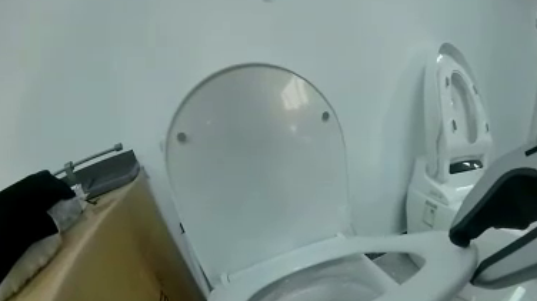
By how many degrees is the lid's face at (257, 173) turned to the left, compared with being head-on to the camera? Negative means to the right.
-11
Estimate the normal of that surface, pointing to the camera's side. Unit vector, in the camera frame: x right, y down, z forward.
(0.24, 0.02, -0.97)
